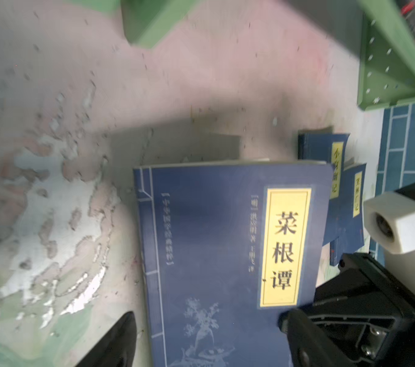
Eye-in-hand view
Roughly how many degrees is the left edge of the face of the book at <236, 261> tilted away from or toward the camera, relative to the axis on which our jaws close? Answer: 4 degrees toward the camera
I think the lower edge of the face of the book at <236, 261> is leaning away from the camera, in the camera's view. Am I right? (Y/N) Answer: Y
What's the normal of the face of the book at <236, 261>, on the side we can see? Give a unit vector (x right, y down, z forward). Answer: (0.06, 0.20, -0.98)
